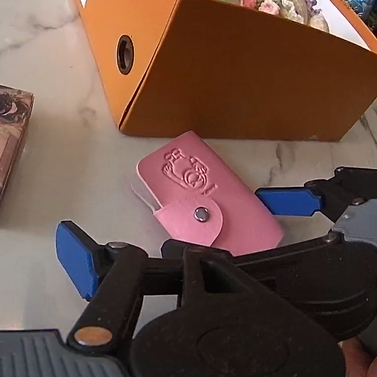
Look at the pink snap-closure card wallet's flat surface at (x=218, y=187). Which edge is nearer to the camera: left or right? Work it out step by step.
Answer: Normal (right, down, forward): [0.39, -0.56, -0.73]
Result: Left.
